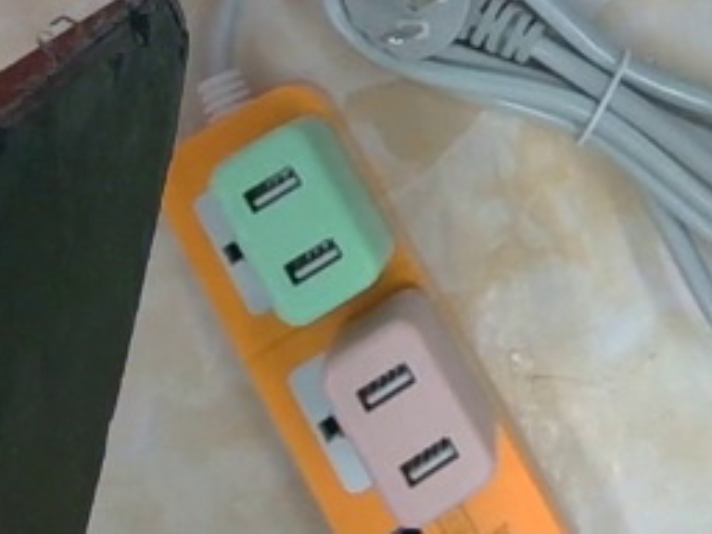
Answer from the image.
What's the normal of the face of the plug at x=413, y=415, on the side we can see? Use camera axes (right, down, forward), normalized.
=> x=-0.06, y=0.12, z=-0.99
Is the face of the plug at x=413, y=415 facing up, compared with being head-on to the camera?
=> no
